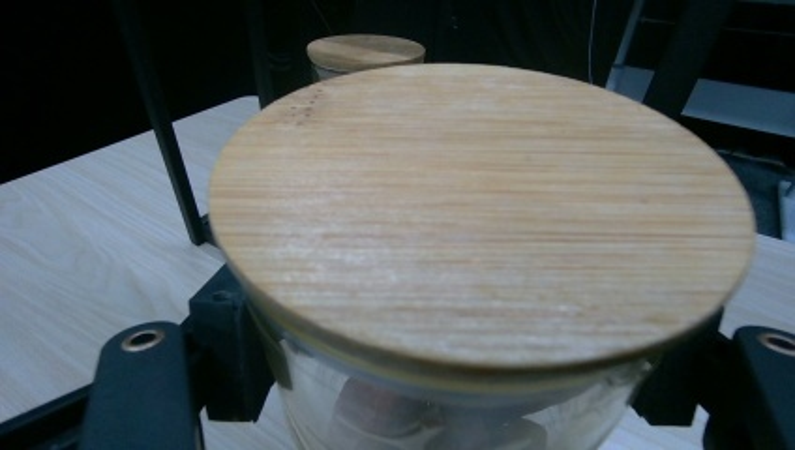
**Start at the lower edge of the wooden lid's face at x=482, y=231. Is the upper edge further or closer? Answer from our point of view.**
further

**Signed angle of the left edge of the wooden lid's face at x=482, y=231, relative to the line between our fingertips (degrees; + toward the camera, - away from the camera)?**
0

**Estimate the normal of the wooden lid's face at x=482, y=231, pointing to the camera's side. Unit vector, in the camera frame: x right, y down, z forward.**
[0.02, -0.72, -0.69]

